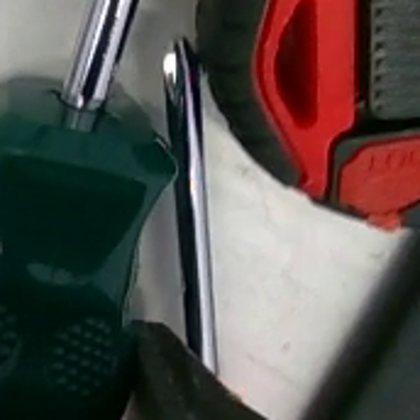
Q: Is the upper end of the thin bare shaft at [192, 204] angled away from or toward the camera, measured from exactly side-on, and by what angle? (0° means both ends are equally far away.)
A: 32° toward the camera
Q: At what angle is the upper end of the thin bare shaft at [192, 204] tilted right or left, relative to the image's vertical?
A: 4° left
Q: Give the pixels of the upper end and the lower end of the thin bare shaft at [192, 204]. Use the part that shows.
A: [179, 38] and [203, 372]
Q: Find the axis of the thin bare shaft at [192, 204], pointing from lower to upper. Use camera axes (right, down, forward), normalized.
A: [-0.05, -0.86, -0.51]
